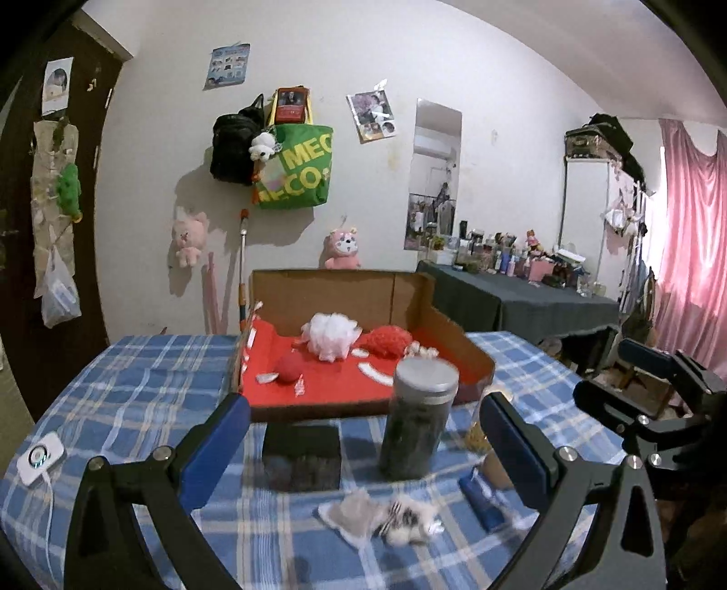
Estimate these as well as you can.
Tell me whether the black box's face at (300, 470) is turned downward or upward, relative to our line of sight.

Down.

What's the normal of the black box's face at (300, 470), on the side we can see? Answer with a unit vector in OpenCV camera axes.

[0.14, 0.30, -0.94]

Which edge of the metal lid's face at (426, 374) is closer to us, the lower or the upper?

Lower.

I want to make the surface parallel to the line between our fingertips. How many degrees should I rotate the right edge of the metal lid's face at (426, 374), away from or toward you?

Turn it 3 deg toward me.

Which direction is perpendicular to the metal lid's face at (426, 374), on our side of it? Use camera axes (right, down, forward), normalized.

[0.06, -0.96, -0.26]

